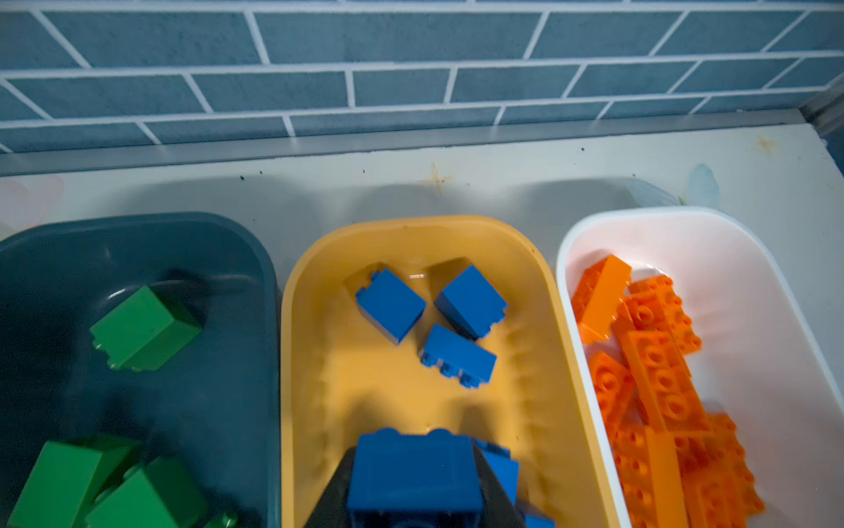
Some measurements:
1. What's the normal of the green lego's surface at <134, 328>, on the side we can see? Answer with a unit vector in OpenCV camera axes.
x=0.12, y=-0.37, z=-0.92
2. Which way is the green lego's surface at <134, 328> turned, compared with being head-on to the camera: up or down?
Up.
